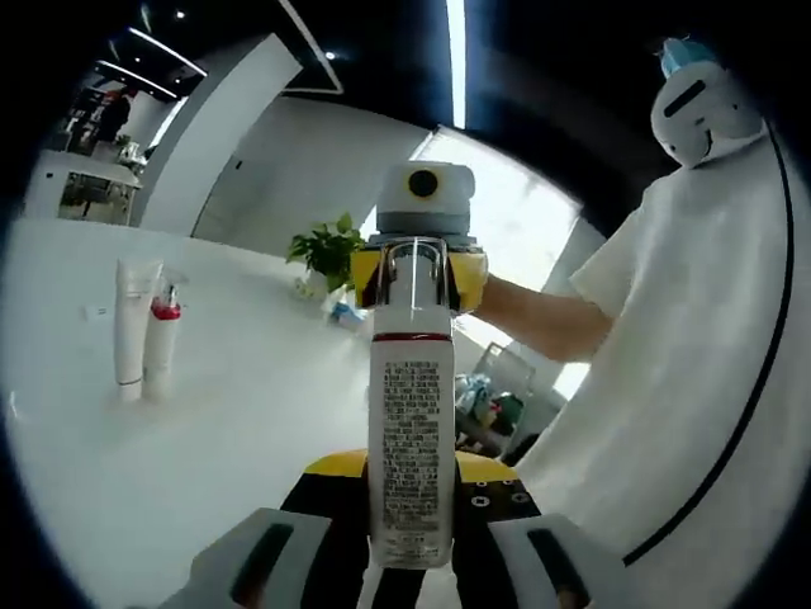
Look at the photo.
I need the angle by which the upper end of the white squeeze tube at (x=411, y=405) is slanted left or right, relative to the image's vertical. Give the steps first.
Ends: upper (x=412, y=238); lower (x=410, y=569)
Result: 0°
